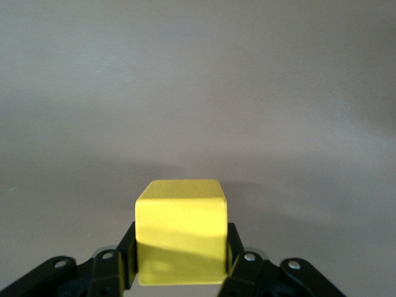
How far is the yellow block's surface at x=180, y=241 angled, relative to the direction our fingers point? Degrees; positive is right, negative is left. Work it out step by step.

Normal (right, down, forward): x=0.05, y=0.06, z=-1.00
Fingers: x=0.00, y=-0.12, z=0.99
Result: 3

